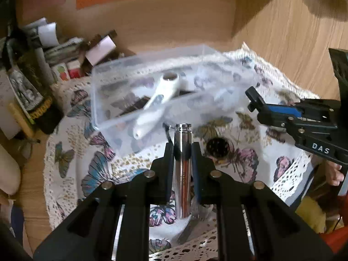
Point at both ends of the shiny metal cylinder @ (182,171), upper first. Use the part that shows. (182,123) and (183,218)
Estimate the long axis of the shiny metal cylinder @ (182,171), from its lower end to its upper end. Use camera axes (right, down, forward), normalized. x=0.00, y=-1.00, z=0.03
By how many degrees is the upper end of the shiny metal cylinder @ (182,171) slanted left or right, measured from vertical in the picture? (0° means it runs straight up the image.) Left by 1 degree
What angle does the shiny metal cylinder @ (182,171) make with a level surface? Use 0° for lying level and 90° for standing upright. 36 degrees
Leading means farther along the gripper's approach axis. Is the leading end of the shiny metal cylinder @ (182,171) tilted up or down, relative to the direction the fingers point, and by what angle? Up by 65 degrees
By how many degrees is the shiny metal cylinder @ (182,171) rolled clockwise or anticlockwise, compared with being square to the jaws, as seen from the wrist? Anticlockwise by 1 degree
